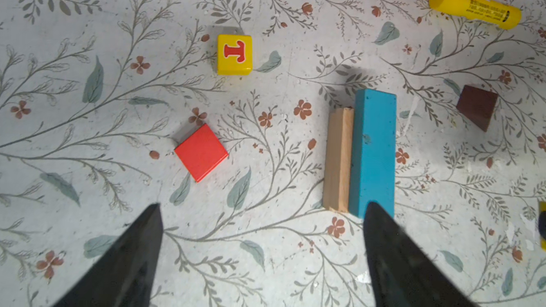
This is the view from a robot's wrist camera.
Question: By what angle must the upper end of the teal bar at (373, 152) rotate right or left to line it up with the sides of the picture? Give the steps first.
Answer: Ends: upper (378, 90); lower (369, 220)
Result: Turn it left by 4°.

